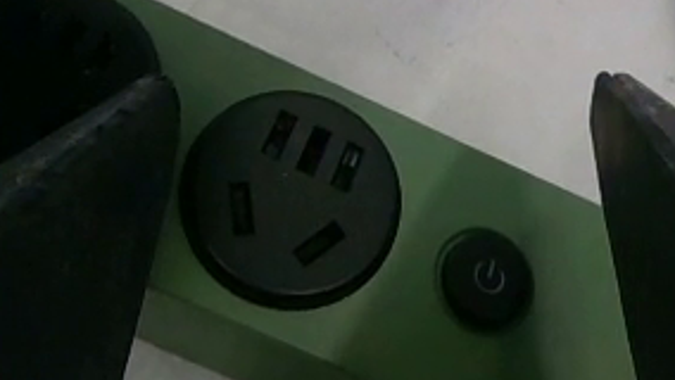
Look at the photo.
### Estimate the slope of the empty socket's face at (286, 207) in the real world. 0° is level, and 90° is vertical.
2 deg

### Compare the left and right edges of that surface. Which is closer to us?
The left edge

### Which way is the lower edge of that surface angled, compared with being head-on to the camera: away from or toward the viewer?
Toward the viewer

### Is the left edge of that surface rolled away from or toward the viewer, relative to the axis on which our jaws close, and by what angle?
Toward the viewer by 17 deg

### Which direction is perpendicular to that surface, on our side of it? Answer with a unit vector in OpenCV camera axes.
x=0.21, y=-0.36, z=-0.91

